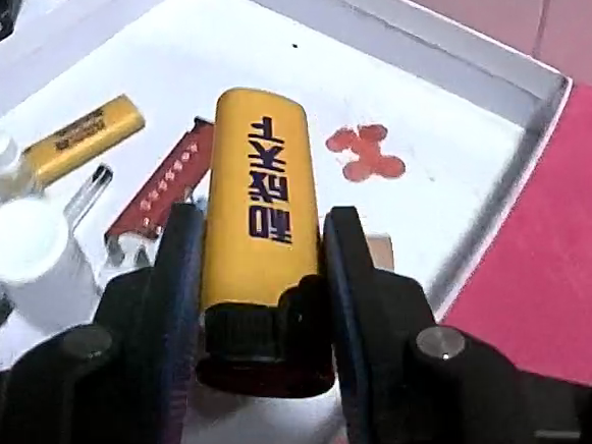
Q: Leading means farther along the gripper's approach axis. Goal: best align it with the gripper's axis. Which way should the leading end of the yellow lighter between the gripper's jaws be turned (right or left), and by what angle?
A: Turn it right by 1°.
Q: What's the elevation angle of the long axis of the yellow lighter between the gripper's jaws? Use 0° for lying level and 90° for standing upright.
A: 6°.
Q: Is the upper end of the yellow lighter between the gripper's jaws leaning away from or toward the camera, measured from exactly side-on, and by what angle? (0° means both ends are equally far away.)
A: Away from the camera by 40°.
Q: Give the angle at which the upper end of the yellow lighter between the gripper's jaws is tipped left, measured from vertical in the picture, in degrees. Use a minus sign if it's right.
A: 1
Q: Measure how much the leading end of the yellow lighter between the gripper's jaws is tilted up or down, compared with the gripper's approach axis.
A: Up by 21°.
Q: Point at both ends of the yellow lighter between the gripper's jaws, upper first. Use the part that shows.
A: (x=261, y=87) and (x=267, y=398)
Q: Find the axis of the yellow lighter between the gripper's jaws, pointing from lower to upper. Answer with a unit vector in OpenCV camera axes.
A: x=-0.05, y=-0.77, z=0.63
